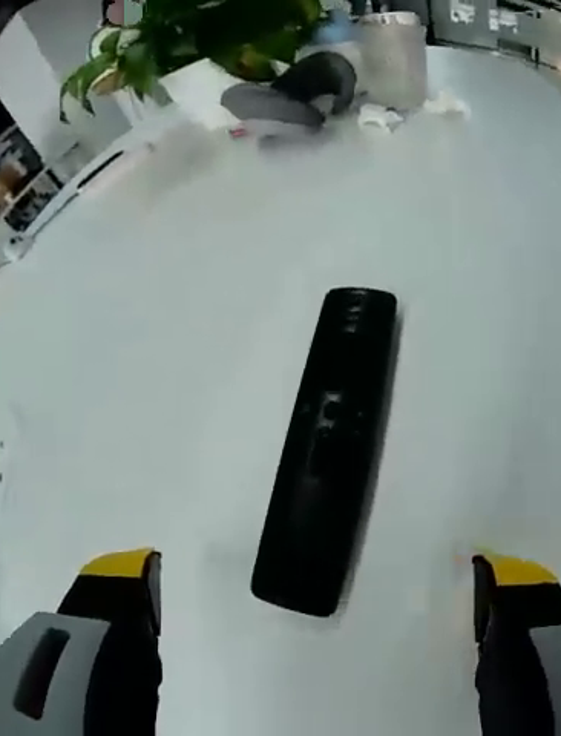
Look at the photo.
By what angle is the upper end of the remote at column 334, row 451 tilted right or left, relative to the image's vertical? Right by 12°.
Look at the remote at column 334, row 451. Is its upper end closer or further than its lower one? Further.
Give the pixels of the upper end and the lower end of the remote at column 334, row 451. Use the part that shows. column 366, row 288 and column 297, row 613
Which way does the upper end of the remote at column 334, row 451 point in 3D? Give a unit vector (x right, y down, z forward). x=0.26, y=-0.89, z=0.37
